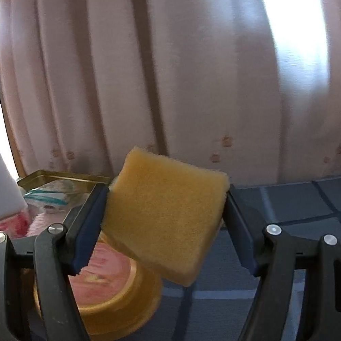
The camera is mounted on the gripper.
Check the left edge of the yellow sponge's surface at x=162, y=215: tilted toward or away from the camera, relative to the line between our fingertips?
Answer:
away
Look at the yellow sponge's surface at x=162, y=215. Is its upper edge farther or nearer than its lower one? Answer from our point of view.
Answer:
farther
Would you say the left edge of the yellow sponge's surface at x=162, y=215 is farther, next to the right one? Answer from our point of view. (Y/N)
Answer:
Y
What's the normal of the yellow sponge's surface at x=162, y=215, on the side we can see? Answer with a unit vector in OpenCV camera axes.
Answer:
(-0.17, -0.51, -0.84)
